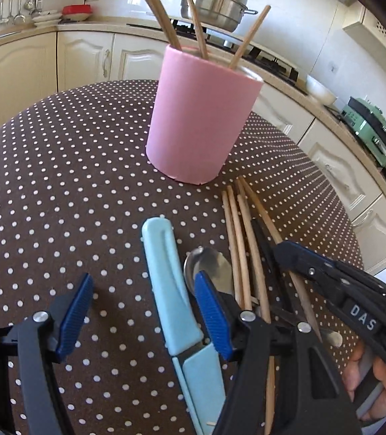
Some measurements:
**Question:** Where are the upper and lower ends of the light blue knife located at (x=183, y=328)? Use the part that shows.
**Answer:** (x=146, y=219) and (x=217, y=432)

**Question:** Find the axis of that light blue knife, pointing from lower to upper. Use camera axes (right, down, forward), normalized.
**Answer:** (-0.38, -0.85, 0.36)

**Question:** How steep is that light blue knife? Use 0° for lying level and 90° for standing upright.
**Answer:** 4 degrees

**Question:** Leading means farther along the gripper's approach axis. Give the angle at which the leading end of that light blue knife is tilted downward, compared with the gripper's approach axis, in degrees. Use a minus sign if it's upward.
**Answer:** -49

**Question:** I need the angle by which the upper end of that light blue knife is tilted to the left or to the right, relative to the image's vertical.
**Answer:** To the left by 18 degrees

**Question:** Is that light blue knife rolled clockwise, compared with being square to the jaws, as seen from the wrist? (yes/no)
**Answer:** No

